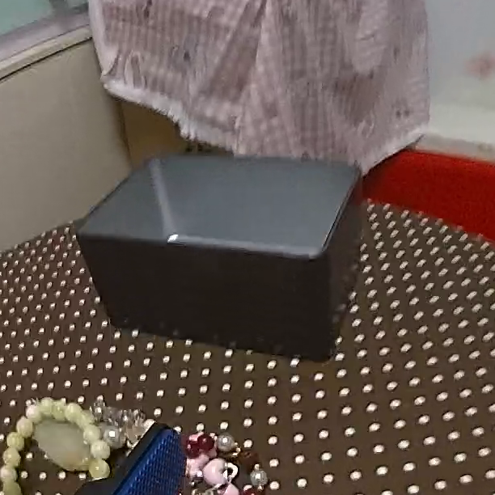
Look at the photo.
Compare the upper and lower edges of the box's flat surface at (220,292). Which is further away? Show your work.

Normal (right, down, forward): (-0.35, 0.57, -0.74)
Result: The lower edge

